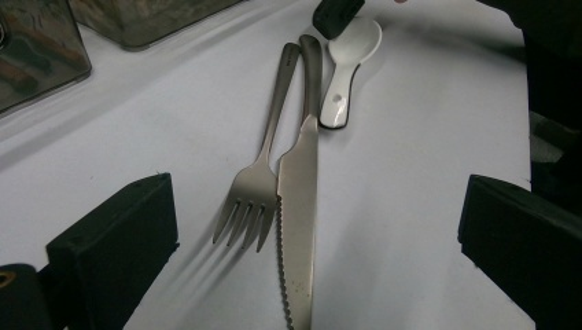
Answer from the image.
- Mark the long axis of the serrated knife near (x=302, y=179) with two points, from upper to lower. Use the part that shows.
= (x=317, y=35) and (x=287, y=328)
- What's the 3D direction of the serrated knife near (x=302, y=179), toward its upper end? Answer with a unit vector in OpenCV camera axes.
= (0.11, -0.77, 0.62)
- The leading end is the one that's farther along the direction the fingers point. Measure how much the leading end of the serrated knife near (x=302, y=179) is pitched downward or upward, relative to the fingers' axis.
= Up by 34°
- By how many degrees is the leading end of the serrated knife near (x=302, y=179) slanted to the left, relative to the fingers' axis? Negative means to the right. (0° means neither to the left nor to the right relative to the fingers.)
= -7
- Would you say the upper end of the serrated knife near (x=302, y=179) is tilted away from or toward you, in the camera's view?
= Away
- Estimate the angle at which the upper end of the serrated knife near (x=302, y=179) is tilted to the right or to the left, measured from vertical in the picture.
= Right by 6°
